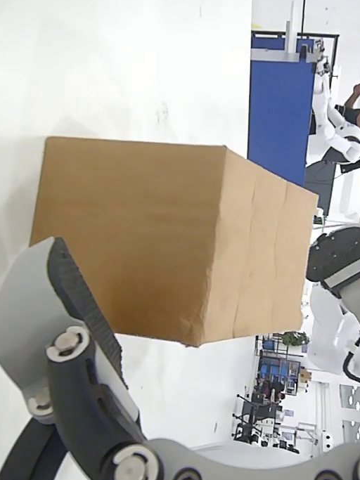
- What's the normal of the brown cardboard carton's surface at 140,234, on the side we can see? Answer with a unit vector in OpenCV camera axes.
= (-0.30, -0.07, -0.95)
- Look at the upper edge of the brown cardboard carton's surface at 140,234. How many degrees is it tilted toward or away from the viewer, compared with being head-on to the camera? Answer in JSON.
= {"direction": "away", "degrees": 5}
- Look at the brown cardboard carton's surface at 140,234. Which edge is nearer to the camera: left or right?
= right
